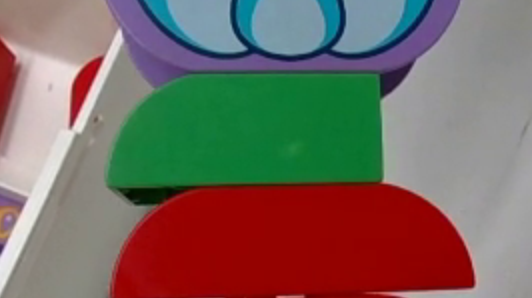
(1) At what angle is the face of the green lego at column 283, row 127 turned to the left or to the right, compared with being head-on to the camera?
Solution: 2 degrees to the right.
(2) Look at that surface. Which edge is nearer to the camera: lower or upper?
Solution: The lower edge.
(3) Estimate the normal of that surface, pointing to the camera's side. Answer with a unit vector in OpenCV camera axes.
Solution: x=0.01, y=-0.28, z=-0.96
